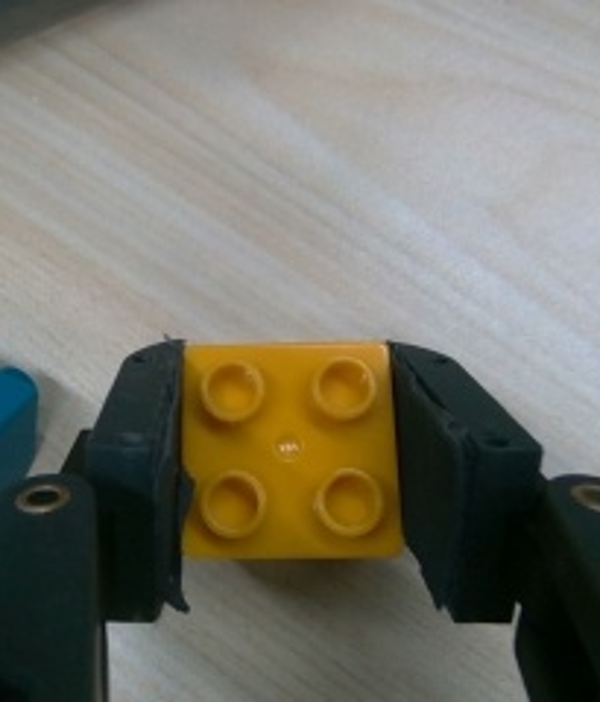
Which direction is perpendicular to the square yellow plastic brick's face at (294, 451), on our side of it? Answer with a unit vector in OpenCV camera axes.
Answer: [0.09, -0.20, -0.98]
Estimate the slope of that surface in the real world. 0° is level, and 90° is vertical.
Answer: 3 degrees
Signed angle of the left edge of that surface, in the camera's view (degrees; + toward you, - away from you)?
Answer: 5
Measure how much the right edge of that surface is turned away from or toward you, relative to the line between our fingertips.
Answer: toward me by 1 degree
